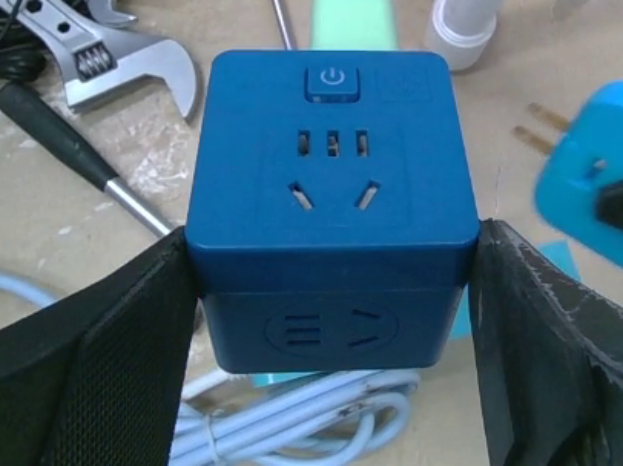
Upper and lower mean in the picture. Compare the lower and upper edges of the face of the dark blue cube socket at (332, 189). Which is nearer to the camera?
The lower edge.

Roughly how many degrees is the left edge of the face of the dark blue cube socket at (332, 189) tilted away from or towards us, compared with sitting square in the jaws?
Towards us by 3 degrees.

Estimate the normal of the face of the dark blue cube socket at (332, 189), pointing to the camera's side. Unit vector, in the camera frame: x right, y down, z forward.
[-0.01, -0.52, -0.85]

